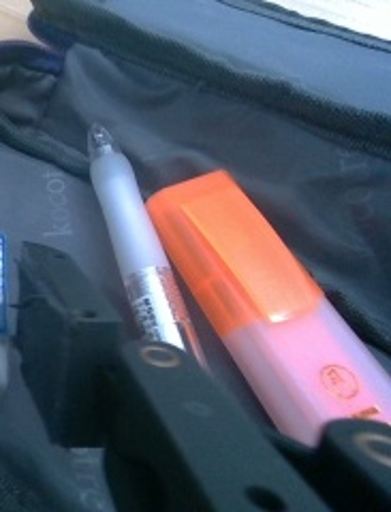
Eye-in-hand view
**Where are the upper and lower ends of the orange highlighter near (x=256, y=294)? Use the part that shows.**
(x=180, y=180) and (x=351, y=434)

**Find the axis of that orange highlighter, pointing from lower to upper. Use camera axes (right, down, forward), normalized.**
x=-0.47, y=-0.85, z=0.23

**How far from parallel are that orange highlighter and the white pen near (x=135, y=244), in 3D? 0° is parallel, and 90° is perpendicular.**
13°

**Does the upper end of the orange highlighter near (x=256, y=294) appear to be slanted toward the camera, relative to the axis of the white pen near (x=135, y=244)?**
Yes

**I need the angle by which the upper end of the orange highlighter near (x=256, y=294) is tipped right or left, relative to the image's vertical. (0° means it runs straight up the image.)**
34° left

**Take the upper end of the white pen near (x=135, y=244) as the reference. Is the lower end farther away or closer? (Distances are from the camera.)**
Closer

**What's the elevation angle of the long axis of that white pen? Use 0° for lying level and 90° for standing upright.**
0°

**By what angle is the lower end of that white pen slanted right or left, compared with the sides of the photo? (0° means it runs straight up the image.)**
20° right

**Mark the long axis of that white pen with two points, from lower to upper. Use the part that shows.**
(x=181, y=370) and (x=91, y=125)

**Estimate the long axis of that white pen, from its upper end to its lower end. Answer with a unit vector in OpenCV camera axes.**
x=0.33, y=0.85, z=-0.41

